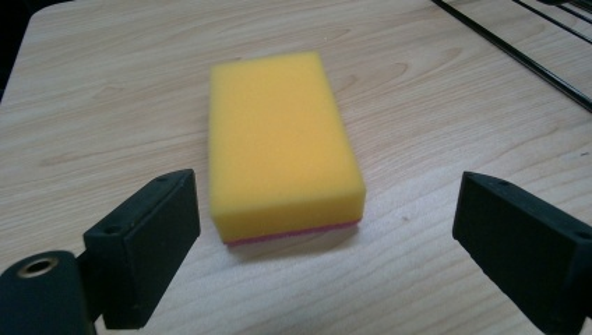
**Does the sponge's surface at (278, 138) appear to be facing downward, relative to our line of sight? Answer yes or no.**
No.

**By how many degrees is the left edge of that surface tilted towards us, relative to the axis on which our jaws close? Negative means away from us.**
-3

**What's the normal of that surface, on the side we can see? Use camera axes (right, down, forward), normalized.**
[-0.06, -0.59, -0.80]

